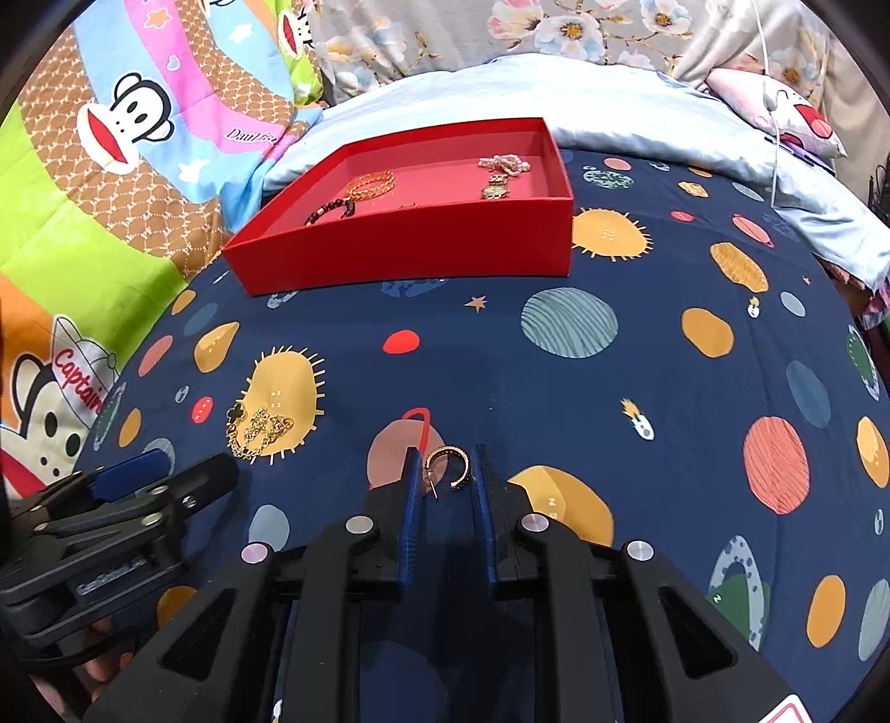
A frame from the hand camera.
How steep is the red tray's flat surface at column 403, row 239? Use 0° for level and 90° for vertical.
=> 89°
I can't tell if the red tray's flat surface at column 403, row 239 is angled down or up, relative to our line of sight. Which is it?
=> down
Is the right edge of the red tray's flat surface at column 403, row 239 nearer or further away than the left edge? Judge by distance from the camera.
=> nearer
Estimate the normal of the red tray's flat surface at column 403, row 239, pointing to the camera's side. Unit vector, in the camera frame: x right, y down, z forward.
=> [-0.17, 0.80, -0.58]
